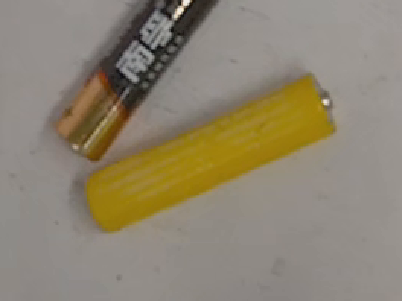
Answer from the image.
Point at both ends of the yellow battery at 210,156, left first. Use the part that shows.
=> 91,210 and 329,102
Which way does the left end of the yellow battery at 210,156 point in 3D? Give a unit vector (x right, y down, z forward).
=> (-0.90, 0.39, 0.22)
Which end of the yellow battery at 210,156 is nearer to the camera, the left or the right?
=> right
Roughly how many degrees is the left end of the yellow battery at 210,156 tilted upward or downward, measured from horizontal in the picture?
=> 25° down
